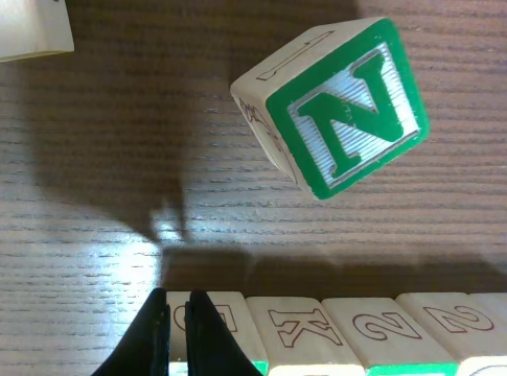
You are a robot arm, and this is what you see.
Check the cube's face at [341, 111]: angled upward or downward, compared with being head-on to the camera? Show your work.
Normal (right, down, forward): [0.27, 0.35, -0.90]
Result: down

